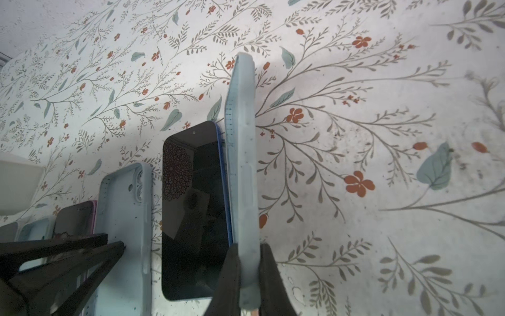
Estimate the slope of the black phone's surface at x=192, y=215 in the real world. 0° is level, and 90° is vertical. 3°
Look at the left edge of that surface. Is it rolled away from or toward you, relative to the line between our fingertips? Away
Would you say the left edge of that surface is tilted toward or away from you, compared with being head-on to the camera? Away
